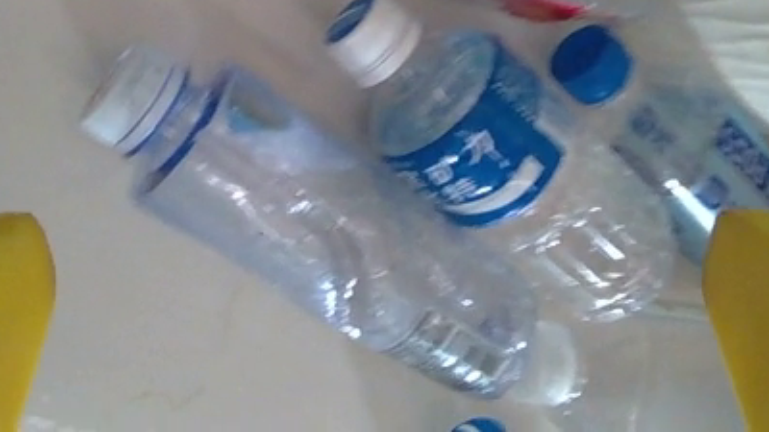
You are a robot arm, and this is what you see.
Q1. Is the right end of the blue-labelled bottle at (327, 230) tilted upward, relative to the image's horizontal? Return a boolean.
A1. false

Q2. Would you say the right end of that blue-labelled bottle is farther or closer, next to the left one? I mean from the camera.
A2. farther

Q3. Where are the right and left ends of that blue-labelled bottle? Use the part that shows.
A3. (575, 392) and (102, 81)

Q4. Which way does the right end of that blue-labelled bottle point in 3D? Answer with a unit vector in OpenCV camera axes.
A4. x=0.76, y=0.49, z=0.43

